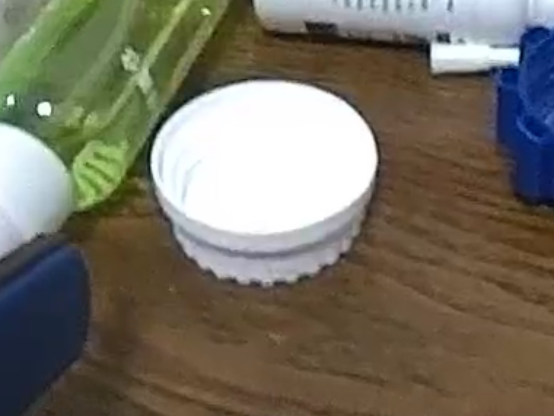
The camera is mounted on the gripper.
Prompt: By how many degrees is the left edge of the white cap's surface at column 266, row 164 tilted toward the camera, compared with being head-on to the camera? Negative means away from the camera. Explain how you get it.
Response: Normal (right, down, forward): x=-0.06, y=-0.68, z=-0.73
Result: -5

